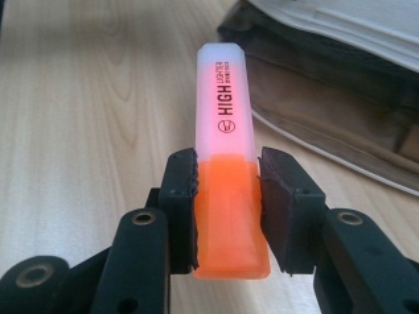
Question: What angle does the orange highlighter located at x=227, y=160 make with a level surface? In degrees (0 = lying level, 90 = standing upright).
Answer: 5°

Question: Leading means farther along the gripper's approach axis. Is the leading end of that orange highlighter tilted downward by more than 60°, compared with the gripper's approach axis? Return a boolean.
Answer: False

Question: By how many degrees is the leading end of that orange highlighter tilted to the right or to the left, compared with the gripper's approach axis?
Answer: 1° right

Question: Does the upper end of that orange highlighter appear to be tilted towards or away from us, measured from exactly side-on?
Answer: Away

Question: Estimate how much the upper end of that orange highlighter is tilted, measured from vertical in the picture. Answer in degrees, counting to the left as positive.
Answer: 3

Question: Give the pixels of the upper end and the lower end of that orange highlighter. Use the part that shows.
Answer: x=221, y=43 and x=232, y=279

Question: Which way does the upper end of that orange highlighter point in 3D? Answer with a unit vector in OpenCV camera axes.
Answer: [0.00, -0.82, 0.57]

